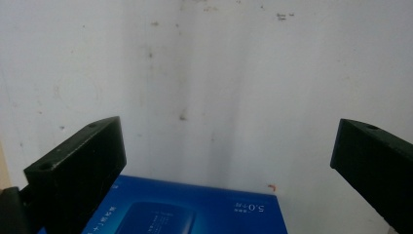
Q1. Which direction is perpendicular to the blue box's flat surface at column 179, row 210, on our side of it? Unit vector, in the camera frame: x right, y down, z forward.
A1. [0.07, -0.96, -0.28]

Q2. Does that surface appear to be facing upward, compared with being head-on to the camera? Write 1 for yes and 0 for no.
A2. 1

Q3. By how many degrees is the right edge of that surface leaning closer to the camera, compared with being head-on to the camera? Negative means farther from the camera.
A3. -1

